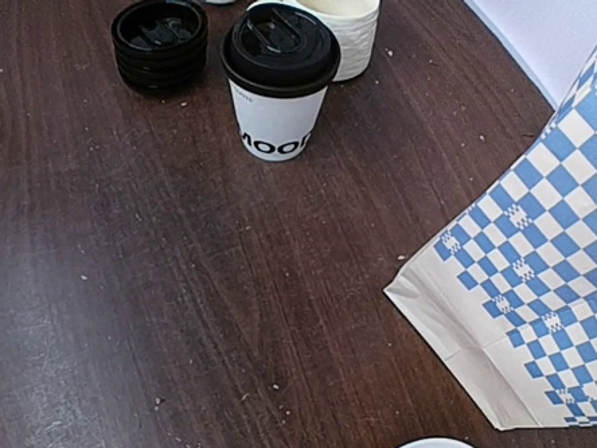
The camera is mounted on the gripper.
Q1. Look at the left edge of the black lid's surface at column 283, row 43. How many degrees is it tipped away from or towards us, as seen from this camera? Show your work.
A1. Normal (right, down, forward): (0.13, -0.38, -0.92)
Result: 7° towards us

